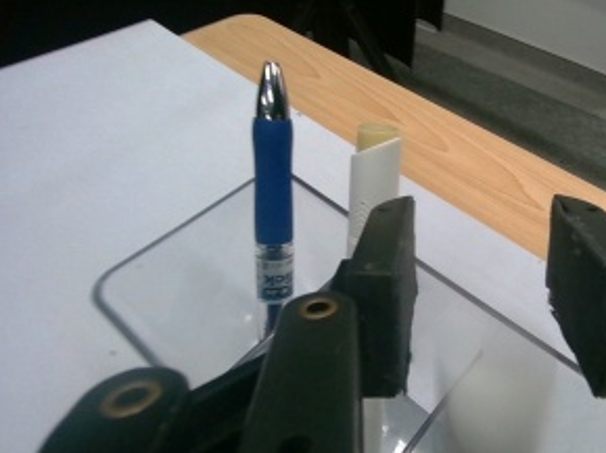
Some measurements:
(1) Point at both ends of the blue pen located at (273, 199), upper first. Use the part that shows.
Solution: (271, 63) and (276, 333)
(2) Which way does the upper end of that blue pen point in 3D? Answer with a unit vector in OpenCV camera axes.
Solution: x=-0.01, y=-0.95, z=-0.31
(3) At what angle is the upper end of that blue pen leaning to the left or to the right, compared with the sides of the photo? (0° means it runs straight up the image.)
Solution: left by 1°
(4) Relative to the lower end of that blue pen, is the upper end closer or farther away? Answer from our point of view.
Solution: closer
